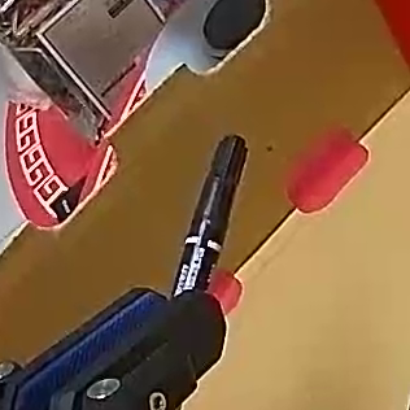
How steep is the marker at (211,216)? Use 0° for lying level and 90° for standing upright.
6°
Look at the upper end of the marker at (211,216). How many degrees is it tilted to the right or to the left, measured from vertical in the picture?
right by 17°
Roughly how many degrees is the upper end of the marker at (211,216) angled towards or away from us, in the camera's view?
away by 24°
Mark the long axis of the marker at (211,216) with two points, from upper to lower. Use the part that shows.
(237,134) and (187,299)
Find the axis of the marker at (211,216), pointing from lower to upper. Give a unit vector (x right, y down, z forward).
x=0.28, y=-0.87, z=0.41
